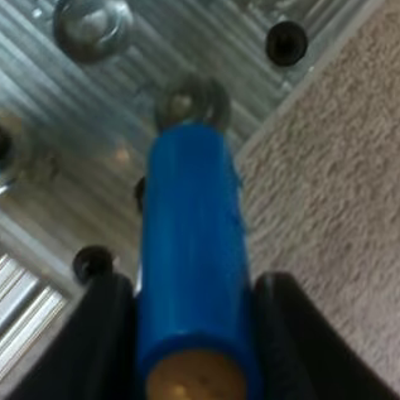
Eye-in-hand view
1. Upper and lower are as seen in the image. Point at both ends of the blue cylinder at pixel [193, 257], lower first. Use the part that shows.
[199, 399] and [187, 125]
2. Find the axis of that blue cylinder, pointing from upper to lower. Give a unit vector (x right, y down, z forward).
(0.03, 0.52, -0.85)
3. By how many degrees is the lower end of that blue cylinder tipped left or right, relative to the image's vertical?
3 degrees right
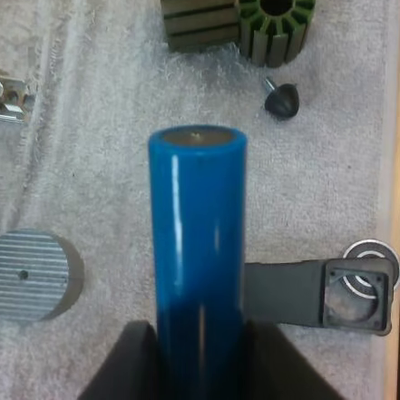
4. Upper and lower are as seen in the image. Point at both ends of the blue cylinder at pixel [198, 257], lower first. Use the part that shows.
[200, 399] and [196, 125]
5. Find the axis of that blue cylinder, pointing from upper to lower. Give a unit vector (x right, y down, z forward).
(0.01, 0.93, 0.38)
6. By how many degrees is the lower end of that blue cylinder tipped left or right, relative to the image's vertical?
1 degree right
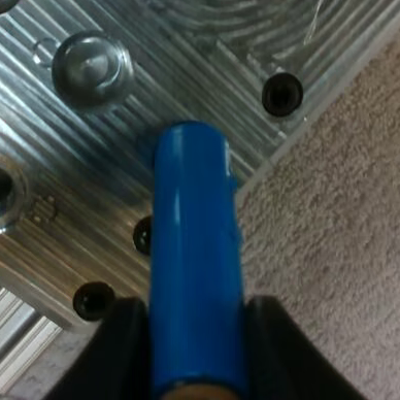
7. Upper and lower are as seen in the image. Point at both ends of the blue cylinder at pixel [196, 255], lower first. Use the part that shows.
[198, 397] and [194, 123]
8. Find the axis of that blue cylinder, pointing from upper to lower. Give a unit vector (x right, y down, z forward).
(0.01, 0.64, -0.77)
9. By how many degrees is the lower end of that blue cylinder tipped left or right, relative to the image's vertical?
1 degree right
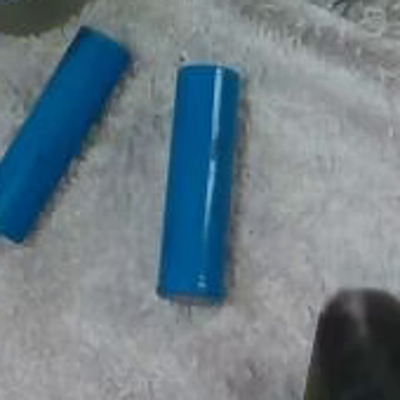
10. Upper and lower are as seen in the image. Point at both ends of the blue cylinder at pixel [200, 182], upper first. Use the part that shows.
[213, 66] and [188, 302]
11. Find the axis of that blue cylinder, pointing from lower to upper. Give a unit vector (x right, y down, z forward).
(0.12, -0.97, 0.23)
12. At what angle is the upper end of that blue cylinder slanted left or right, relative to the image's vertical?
6 degrees right
